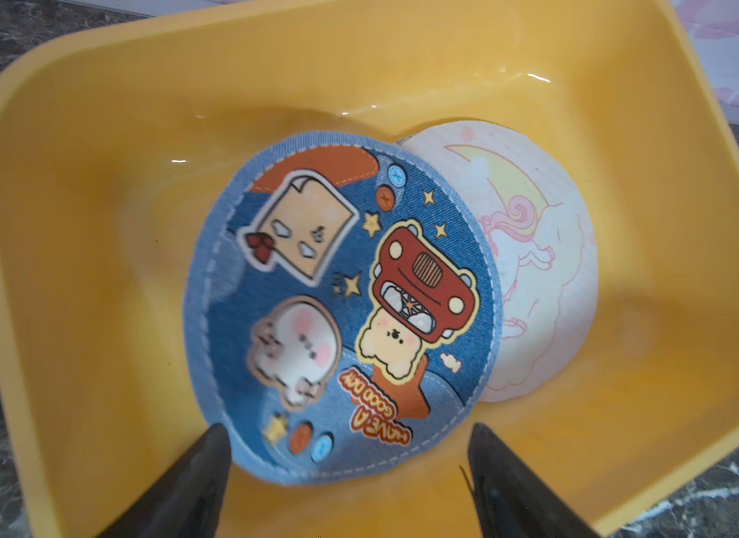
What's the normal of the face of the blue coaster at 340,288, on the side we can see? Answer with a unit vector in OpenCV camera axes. (0.44, -0.07, -0.90)
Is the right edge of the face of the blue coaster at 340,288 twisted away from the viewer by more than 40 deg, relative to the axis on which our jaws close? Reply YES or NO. NO
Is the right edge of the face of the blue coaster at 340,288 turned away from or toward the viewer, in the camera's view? away from the viewer
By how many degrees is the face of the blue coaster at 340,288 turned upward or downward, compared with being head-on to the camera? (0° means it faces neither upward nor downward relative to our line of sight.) 1 deg upward
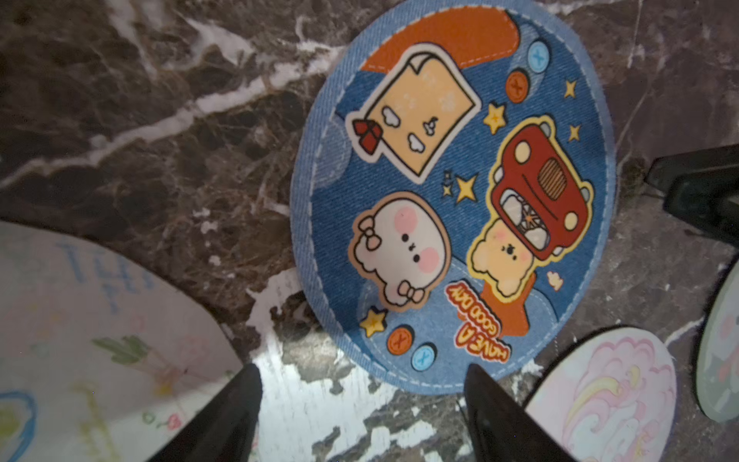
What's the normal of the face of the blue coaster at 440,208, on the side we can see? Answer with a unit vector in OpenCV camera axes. (0.31, 0.15, -0.94)
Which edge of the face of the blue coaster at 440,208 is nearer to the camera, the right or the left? the left edge
